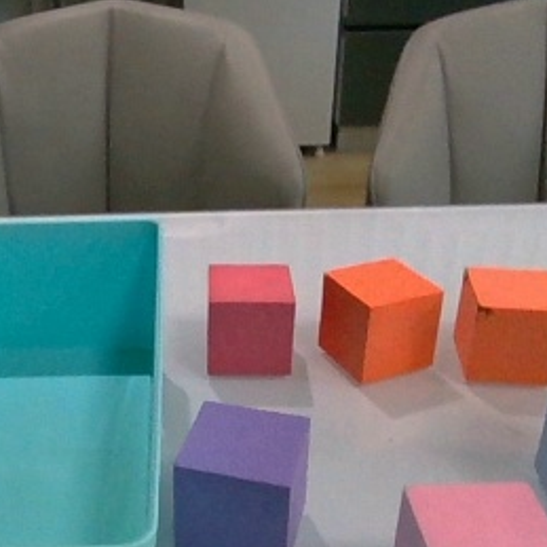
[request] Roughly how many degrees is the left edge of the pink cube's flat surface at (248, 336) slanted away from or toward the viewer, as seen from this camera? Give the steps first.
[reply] Normal (right, down, forward): x=0.08, y=0.47, z=-0.88
Result: toward by 4 degrees
